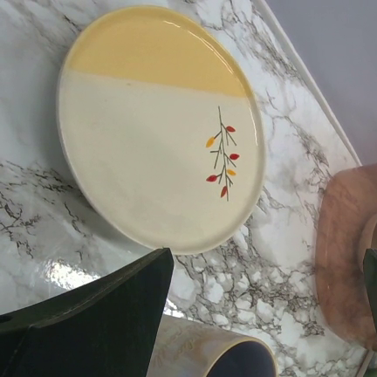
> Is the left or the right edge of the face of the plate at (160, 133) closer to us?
left
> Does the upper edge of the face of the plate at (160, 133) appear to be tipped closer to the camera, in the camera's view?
no
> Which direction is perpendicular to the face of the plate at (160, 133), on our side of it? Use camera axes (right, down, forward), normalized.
(0.62, -0.07, -0.78)
